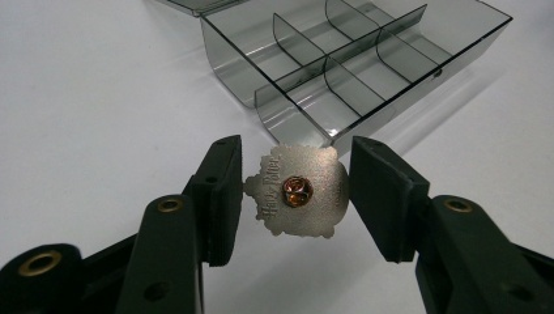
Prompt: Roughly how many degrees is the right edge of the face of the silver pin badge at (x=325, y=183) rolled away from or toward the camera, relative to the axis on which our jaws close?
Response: Toward the camera by 3°

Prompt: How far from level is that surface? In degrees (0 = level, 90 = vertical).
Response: 28°

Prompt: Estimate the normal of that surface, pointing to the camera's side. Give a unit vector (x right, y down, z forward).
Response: (-0.05, -0.09, -0.99)

